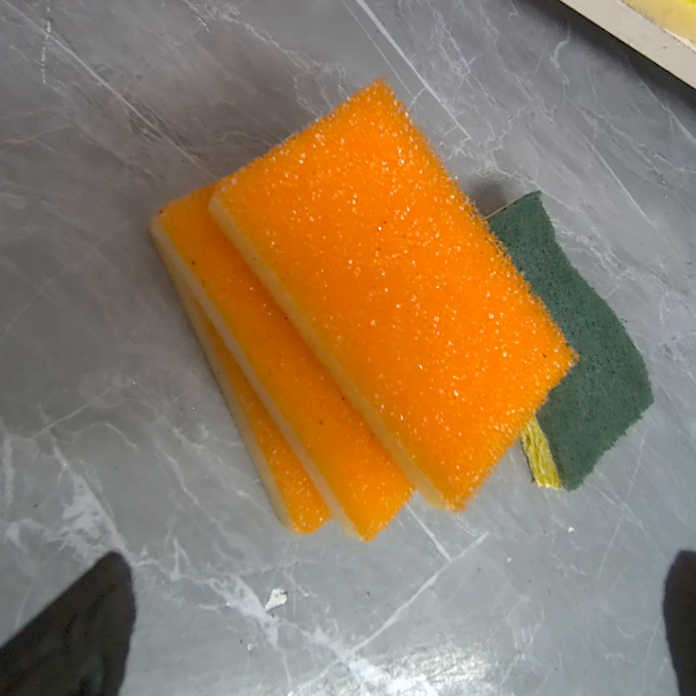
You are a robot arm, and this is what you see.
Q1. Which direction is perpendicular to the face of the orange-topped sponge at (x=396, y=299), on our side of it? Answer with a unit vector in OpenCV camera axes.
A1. (0.31, -0.10, -0.95)

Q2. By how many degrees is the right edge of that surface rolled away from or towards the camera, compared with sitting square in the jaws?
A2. 23° away from the camera

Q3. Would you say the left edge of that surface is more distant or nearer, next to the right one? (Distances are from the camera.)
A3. nearer

